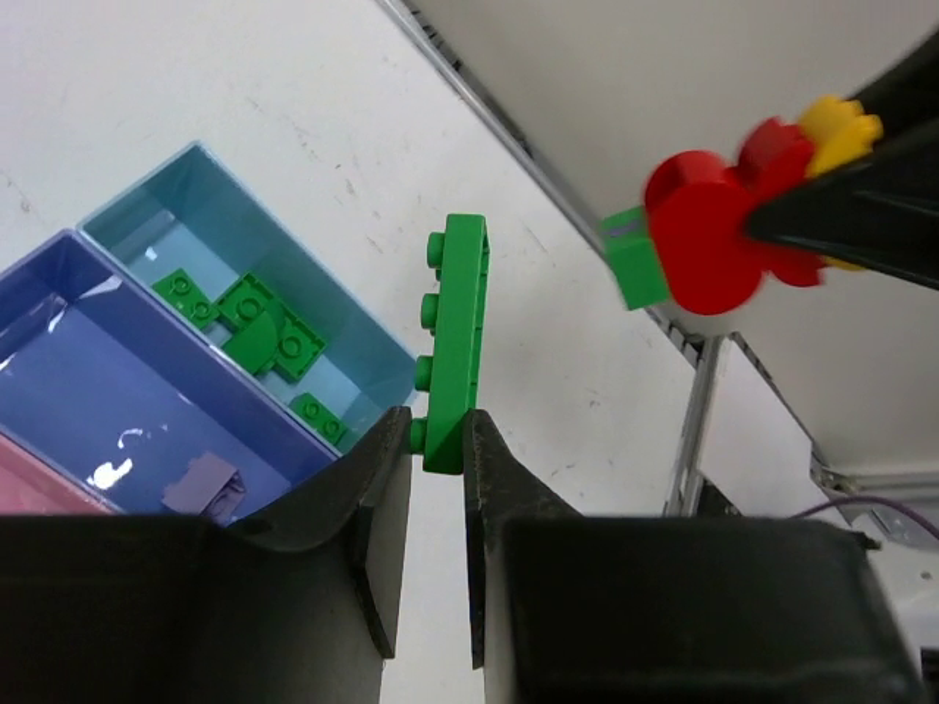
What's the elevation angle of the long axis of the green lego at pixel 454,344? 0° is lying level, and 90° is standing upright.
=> 13 degrees
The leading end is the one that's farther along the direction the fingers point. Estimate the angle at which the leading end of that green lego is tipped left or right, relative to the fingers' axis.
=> right by 8 degrees
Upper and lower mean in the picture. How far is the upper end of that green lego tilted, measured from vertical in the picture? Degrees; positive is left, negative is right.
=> -7
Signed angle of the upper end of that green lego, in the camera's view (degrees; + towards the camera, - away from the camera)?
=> -8
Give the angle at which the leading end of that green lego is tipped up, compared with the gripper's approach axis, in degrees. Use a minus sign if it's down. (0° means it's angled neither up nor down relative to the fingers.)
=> 33
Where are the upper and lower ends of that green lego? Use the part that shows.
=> 470,214 and 438,473
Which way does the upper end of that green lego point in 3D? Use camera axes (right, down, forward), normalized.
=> [0.12, -0.99, 0.12]
